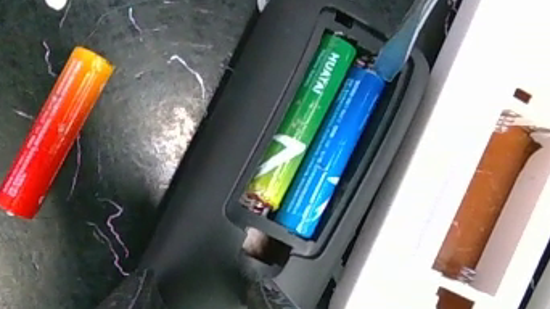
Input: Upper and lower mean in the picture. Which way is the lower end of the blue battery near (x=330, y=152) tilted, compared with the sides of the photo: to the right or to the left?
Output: left
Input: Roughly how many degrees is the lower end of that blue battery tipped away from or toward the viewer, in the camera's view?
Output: 7 deg toward
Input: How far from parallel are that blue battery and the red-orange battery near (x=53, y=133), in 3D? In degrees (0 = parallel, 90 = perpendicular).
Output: 2 deg
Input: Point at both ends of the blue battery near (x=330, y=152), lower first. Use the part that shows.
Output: (x=290, y=231) and (x=372, y=70)
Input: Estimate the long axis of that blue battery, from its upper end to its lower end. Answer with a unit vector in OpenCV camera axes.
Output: x=-0.45, y=0.89, z=-0.08
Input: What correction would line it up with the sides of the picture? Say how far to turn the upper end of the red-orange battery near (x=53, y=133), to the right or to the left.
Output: turn it 28 deg left
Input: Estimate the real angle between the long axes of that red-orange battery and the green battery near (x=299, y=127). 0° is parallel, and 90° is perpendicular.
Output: 2 deg
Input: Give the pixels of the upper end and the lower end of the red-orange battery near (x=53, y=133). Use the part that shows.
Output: (x=95, y=54) and (x=11, y=213)
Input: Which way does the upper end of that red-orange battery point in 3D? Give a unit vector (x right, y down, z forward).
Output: x=0.48, y=-0.87, z=0.08
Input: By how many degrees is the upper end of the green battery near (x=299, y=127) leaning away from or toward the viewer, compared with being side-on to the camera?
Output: 8 deg away
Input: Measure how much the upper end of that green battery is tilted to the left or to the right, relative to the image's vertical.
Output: 27 deg right
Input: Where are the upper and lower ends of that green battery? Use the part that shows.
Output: (x=343, y=38) and (x=256, y=211)
